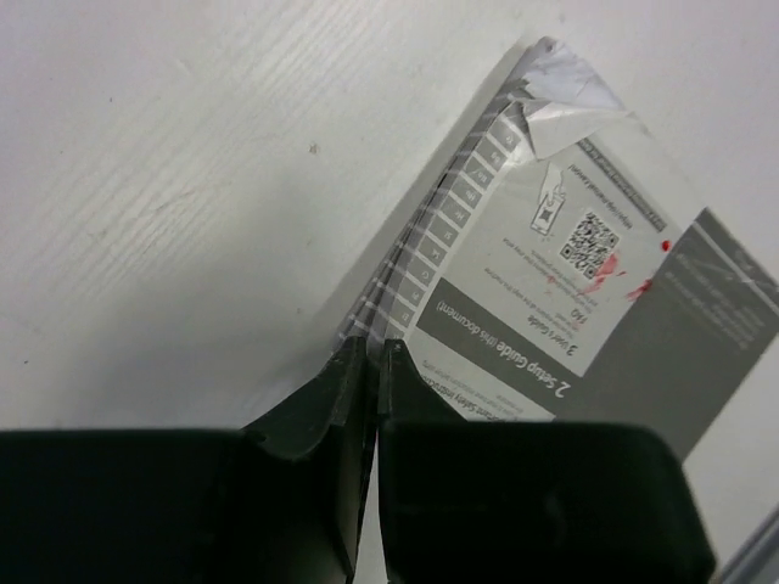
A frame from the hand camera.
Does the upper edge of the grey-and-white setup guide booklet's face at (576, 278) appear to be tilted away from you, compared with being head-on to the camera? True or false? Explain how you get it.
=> Normal (right, down, forward): [0.28, 0.26, -0.92]
Result: false
